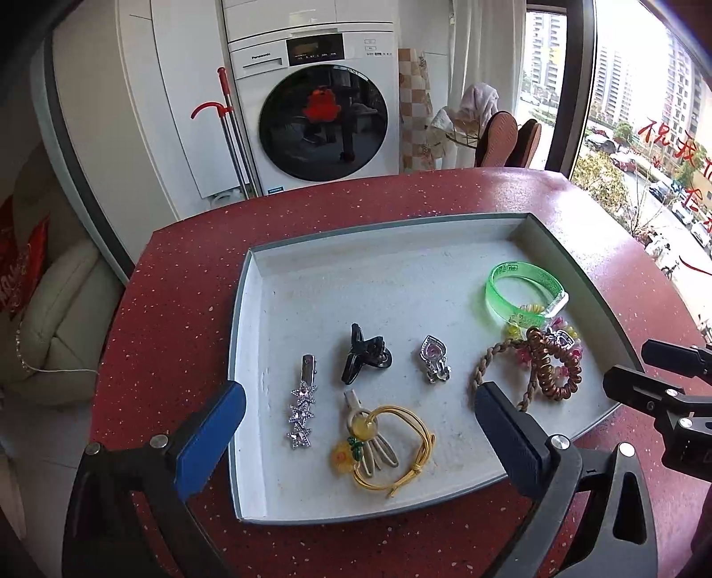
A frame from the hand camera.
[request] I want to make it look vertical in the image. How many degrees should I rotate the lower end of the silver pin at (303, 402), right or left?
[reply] Turn it right by 11 degrees
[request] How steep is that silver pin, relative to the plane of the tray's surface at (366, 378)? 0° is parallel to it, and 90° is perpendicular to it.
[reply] 8 degrees
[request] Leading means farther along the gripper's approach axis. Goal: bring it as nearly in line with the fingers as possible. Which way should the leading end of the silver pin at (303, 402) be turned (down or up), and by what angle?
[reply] Turn it down by 45 degrees
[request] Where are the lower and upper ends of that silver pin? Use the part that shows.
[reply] (294, 449) and (312, 355)
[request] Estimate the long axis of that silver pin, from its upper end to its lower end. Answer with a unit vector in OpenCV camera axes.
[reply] x=-0.14, y=0.83, z=-0.54
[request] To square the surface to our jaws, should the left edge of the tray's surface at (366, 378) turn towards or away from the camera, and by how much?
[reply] Turn it towards the camera by 5 degrees
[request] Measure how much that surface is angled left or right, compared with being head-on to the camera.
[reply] Left by 3 degrees
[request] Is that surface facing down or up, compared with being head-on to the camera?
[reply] Up
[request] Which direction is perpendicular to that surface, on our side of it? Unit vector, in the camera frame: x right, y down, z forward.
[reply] x=-0.08, y=-0.66, z=-0.75
